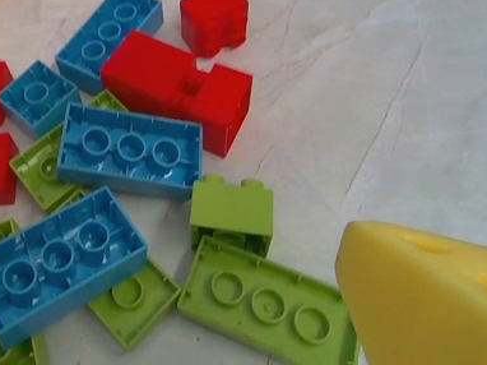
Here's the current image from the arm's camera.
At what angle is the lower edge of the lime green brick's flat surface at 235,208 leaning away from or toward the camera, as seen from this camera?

19° toward

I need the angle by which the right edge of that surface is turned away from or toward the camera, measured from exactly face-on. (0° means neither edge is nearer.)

3° away

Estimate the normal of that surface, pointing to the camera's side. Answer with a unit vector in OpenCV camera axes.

(0.06, -0.38, -0.92)

